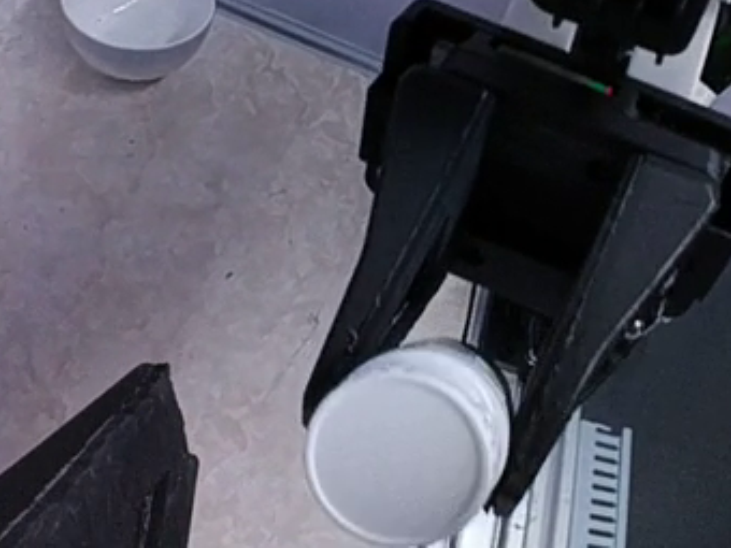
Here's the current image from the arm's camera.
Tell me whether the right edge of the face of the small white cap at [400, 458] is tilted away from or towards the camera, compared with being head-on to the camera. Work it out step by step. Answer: Normal (right, down, forward): x=-0.19, y=-0.04, z=-0.98
Result: Towards the camera
